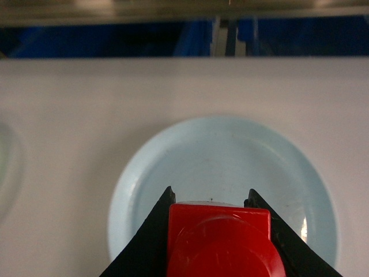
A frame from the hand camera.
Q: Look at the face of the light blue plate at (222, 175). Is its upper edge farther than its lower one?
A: yes
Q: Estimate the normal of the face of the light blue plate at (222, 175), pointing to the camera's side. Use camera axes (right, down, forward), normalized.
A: [-0.13, -0.42, -0.90]
